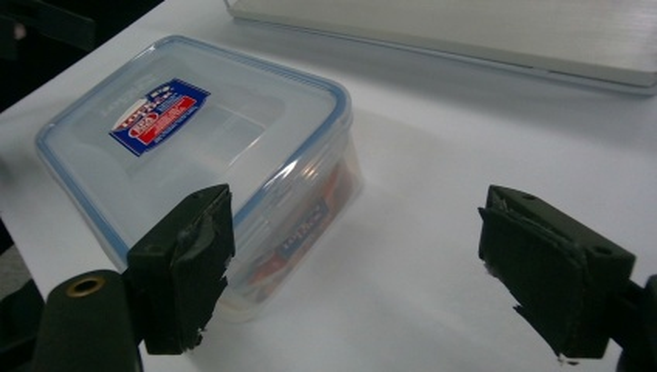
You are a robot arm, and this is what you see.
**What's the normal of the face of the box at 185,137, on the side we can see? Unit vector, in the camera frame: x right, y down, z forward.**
x=-0.27, y=-0.52, z=-0.81

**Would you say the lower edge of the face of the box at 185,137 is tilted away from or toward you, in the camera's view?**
Toward me.

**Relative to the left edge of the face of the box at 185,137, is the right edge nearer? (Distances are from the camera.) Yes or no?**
Yes.

